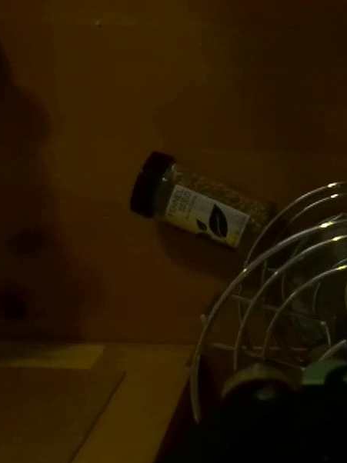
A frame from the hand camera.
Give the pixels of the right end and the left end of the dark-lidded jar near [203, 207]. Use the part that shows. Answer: [264, 234] and [137, 178]
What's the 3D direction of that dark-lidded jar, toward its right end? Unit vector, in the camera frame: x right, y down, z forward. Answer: (0.91, 0.40, -0.14)
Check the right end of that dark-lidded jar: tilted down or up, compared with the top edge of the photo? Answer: down
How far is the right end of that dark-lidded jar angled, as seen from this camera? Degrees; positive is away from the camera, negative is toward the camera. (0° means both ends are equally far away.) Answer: -7
